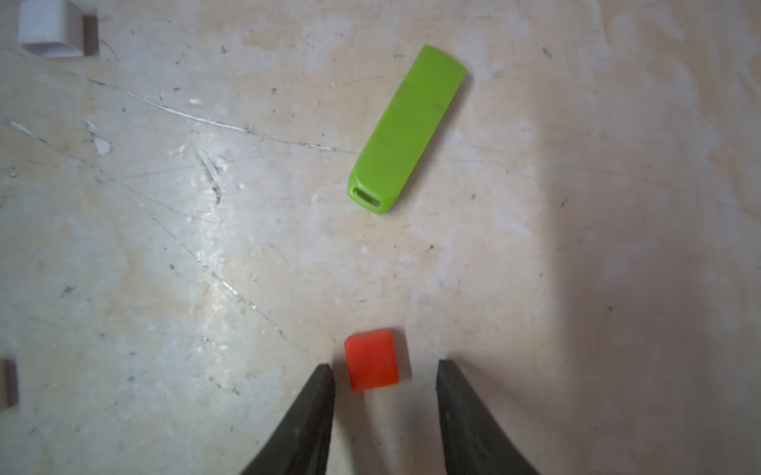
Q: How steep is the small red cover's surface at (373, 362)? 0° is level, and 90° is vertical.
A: 1°
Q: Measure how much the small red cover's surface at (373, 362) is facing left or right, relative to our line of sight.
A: Left by 3°
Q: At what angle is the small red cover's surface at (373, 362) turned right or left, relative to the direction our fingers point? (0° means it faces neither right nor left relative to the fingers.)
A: Left by 1°
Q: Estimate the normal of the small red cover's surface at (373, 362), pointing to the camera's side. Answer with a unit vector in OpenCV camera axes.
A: [-0.02, -0.03, -1.00]
